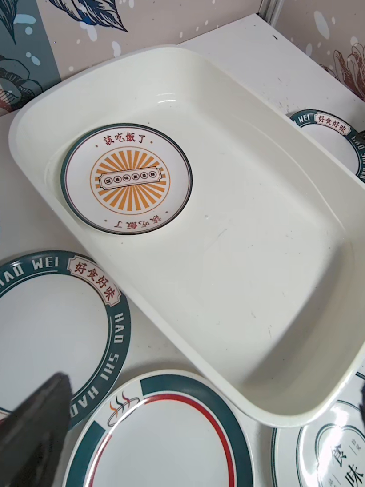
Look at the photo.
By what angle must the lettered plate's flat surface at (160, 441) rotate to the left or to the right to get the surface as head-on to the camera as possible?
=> turn it to the left by 4 degrees
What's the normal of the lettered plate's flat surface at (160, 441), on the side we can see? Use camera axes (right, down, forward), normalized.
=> [0.12, -0.39, -0.91]
